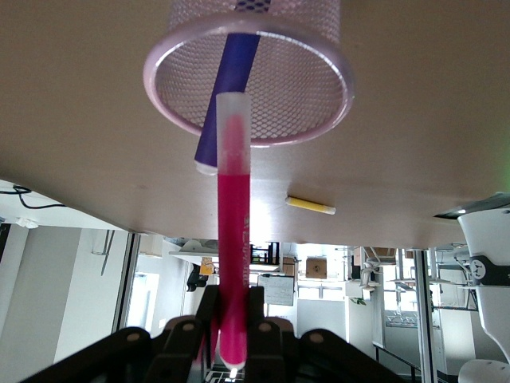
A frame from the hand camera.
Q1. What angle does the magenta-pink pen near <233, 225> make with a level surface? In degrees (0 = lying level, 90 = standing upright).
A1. 64 deg

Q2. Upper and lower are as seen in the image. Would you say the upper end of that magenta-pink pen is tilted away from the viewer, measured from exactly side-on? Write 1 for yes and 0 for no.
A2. 0

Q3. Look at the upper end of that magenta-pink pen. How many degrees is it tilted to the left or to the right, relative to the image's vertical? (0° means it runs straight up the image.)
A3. 0 deg

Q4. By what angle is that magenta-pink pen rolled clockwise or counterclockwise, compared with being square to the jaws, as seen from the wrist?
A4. Clockwise by 2 deg

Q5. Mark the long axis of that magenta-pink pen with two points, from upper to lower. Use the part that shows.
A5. <234, 92> and <233, 369>

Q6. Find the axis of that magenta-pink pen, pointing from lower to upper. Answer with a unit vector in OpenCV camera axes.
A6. [0.02, -0.99, -0.16]

